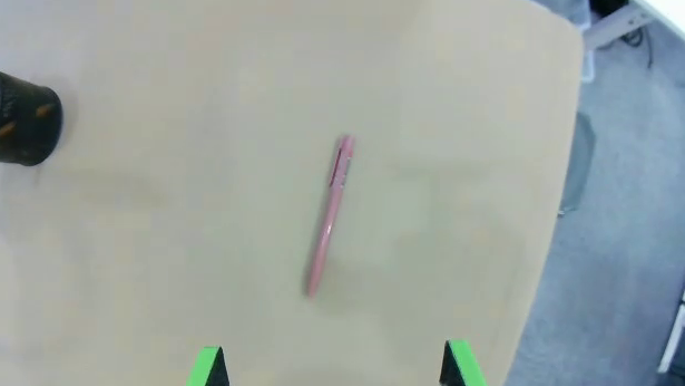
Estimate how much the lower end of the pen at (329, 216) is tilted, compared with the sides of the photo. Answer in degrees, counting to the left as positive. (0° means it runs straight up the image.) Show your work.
Ends: lower (310, 296); upper (349, 135)
Result: 13

